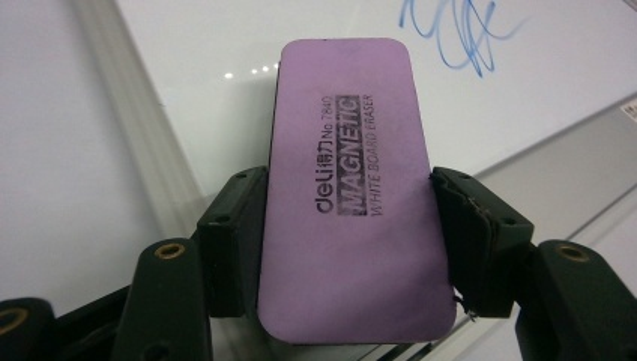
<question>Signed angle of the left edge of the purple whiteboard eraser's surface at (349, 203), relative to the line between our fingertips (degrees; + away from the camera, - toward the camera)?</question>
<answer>0</answer>
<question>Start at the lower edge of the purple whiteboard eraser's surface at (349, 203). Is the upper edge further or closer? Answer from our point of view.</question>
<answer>Further.</answer>
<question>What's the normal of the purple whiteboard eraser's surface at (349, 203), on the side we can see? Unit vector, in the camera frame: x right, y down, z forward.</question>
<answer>[0.00, -0.45, -0.90]</answer>
